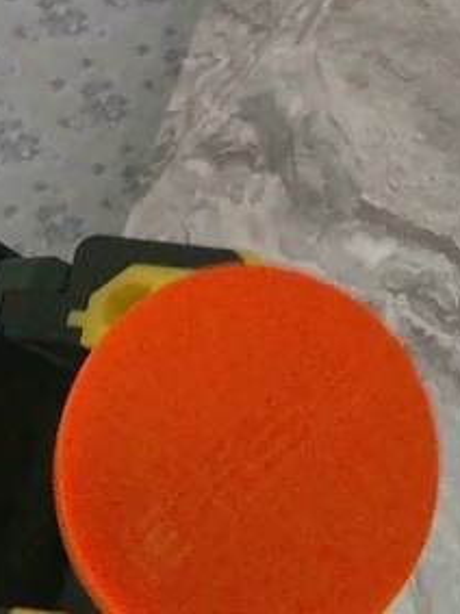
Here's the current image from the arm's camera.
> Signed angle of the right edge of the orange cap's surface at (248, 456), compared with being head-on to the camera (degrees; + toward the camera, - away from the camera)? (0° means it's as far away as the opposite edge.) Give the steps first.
Normal (right, down, forward): x=0.08, y=-0.13, z=-0.99
Result: -6
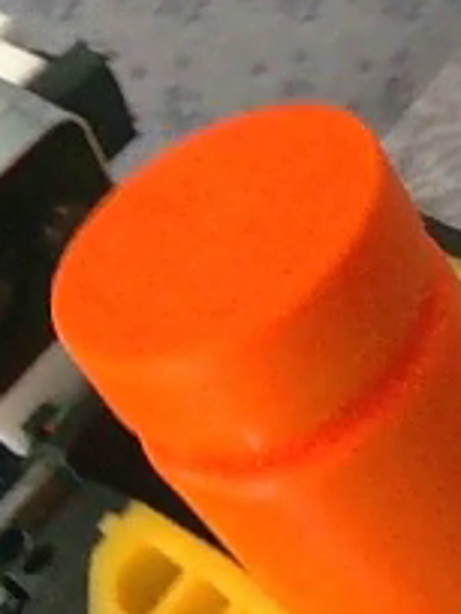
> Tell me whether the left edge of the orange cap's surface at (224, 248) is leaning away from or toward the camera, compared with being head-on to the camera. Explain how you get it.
Normal (right, down, forward): x=-0.44, y=-0.63, z=-0.64
Result: away
